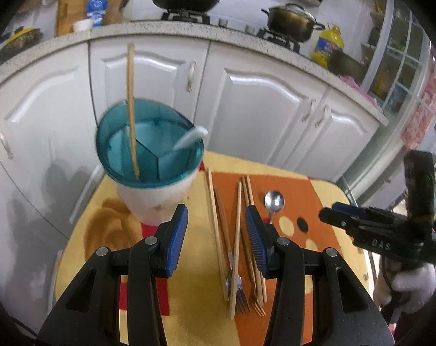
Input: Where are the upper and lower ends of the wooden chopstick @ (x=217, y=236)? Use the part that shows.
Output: (x=208, y=169) and (x=226, y=301)
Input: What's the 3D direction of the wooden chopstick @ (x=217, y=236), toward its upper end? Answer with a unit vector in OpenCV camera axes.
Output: x=-0.13, y=-0.77, z=0.63
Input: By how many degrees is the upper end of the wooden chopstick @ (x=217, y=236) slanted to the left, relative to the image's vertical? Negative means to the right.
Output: 8
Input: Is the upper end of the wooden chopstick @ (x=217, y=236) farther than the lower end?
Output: yep
